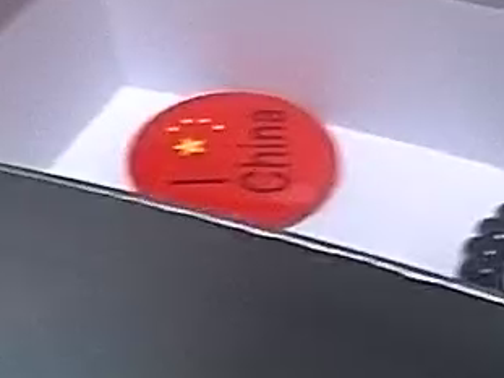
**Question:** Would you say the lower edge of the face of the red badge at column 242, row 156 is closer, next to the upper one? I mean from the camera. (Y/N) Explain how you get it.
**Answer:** Normal (right, down, forward): [-0.04, -0.71, -0.71]
Result: Y

